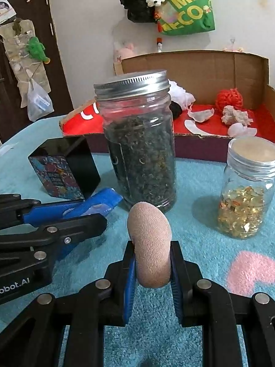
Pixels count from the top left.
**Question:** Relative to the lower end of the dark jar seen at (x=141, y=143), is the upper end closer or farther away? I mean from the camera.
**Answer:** Closer

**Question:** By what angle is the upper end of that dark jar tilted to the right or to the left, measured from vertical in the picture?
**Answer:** Left by 11 degrees

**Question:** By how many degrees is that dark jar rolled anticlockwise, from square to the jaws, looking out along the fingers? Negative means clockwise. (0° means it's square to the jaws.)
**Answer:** 10

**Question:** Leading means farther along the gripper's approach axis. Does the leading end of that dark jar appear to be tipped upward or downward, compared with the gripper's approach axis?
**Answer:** Down

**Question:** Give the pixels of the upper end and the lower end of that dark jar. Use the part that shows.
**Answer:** (x=127, y=73) and (x=154, y=213)

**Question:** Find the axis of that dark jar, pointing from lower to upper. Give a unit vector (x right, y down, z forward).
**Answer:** x=-0.19, y=-0.79, z=-0.58

